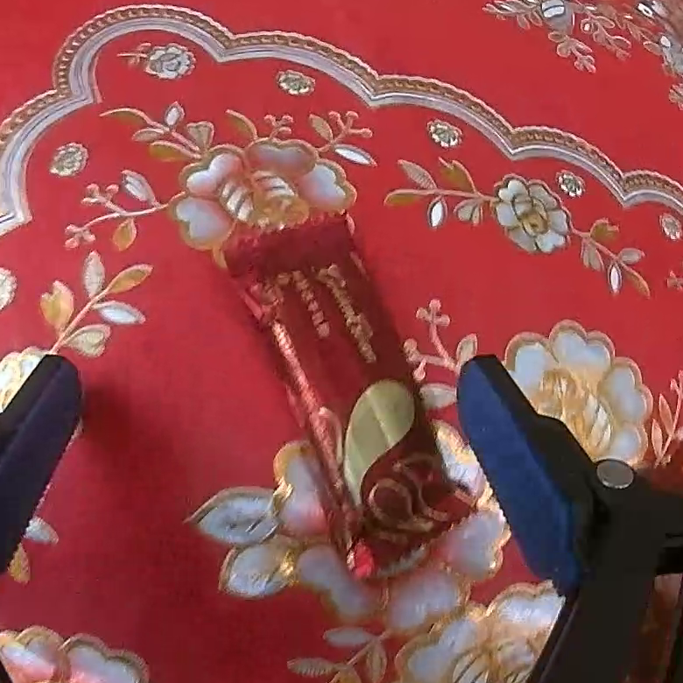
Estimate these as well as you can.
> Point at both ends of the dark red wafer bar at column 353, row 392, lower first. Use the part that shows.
column 415, row 563 and column 289, row 221
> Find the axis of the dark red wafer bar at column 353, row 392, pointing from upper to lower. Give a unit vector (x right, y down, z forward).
(0.35, 0.92, -0.18)
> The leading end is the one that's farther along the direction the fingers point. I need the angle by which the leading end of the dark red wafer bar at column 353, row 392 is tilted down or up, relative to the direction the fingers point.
up by 48°
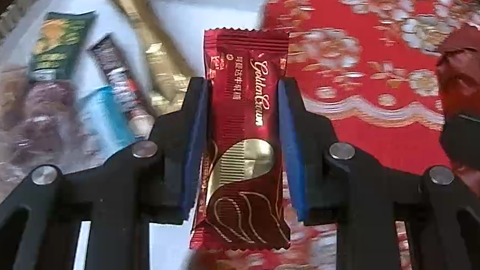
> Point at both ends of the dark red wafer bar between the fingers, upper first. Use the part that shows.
column 244, row 30 and column 239, row 251
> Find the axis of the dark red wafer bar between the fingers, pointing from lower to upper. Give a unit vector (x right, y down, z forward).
(0.02, -0.98, 0.18)
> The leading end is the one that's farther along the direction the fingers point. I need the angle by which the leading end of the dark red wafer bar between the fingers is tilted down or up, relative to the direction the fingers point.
up by 42°
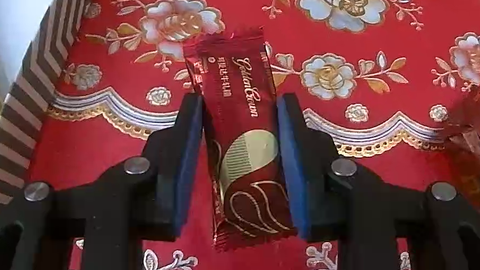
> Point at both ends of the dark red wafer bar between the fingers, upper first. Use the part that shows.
column 230, row 32 and column 255, row 246
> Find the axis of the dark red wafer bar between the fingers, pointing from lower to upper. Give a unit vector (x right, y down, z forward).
(-0.11, -0.95, 0.30)
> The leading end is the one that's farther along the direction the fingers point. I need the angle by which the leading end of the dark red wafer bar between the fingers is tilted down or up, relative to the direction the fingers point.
up by 37°
